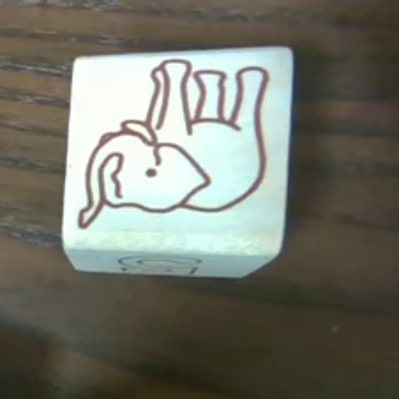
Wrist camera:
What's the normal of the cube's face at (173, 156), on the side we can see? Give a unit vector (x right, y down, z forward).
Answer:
x=0.09, y=-0.24, z=-0.97
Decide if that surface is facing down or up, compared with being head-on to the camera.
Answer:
up
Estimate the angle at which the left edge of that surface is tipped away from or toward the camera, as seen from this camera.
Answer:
toward by 3 deg
